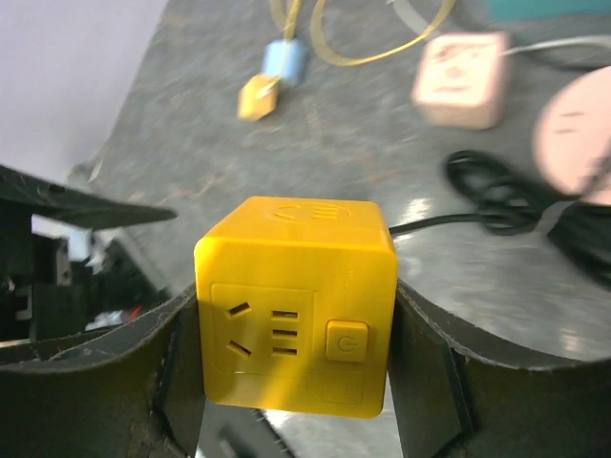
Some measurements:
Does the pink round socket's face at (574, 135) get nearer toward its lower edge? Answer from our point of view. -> Yes.
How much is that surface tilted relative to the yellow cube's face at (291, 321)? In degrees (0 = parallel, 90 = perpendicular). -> 34 degrees.
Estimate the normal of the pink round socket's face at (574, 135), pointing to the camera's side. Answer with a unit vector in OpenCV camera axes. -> (-0.55, -0.07, -0.83)
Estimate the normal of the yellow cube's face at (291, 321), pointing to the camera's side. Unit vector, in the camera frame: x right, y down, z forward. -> (-0.10, 0.28, -0.96)
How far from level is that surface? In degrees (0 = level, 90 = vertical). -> 33 degrees.
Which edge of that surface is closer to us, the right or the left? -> Right.
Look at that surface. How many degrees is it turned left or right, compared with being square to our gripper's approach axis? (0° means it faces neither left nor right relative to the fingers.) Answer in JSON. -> {"direction": "left", "degrees": 7}
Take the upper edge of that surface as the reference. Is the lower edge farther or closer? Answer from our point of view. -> Farther.
